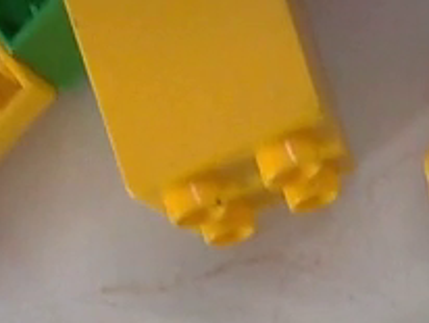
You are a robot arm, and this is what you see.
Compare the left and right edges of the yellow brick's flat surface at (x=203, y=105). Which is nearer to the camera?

Right

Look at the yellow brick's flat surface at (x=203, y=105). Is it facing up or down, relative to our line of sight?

Up

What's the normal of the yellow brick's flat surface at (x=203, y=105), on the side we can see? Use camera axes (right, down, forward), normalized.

x=-0.31, y=-0.24, z=-0.92

